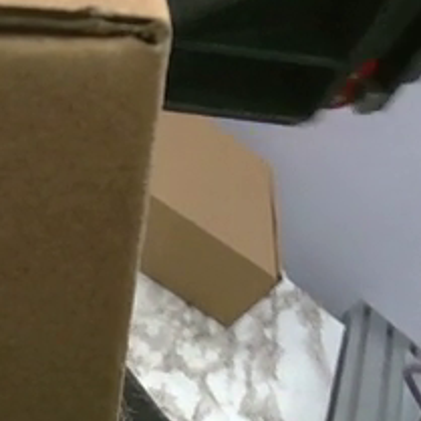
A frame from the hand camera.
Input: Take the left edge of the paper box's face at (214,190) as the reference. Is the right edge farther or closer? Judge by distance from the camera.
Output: Farther
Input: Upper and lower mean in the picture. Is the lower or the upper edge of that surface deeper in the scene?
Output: Upper
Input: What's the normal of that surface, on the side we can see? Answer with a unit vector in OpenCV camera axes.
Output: (0.62, -0.67, -0.42)
